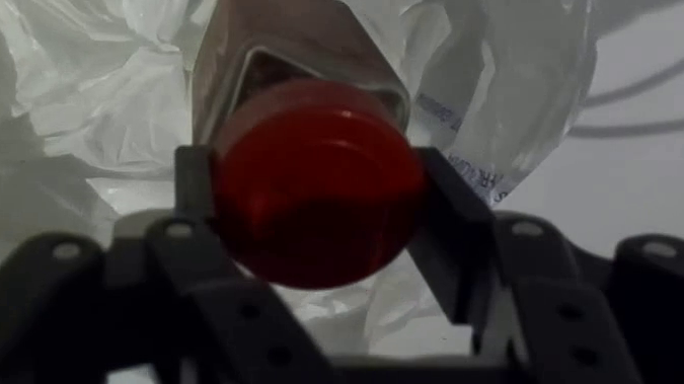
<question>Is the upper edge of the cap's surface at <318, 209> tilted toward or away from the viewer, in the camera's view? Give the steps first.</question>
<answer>Normal (right, down, forward): x=0.23, y=0.41, z=-0.88
Result: toward</answer>
